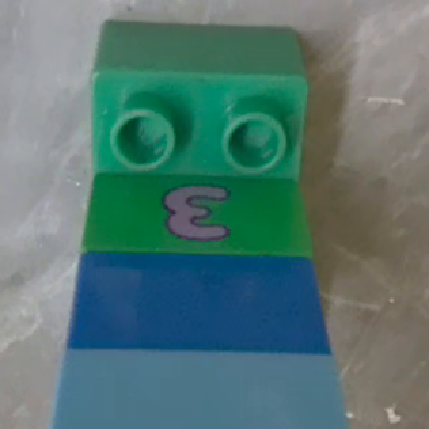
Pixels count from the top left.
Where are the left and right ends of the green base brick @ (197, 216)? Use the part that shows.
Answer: (83, 209) and (311, 224)
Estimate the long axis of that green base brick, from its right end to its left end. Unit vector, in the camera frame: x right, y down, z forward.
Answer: x=-1.00, y=-0.06, z=-0.02
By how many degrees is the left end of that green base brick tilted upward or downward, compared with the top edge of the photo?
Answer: Upward by 4°.
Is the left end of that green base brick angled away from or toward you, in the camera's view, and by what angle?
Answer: 0°.
